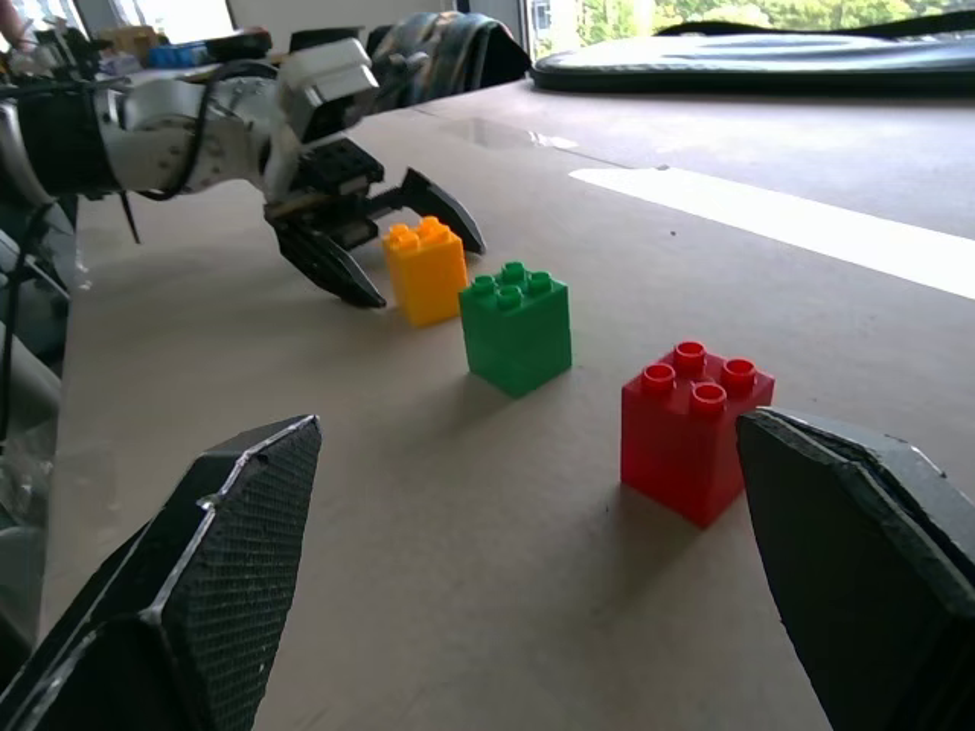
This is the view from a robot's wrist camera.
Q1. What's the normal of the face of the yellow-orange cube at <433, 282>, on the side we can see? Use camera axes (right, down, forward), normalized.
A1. x=0.38, y=0.44, z=-0.81

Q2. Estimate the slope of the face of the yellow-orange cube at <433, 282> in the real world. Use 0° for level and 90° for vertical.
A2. 88 deg.

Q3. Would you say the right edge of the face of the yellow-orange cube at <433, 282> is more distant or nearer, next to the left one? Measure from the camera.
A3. More distant.

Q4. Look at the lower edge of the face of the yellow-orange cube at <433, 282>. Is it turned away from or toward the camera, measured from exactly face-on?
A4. Away.

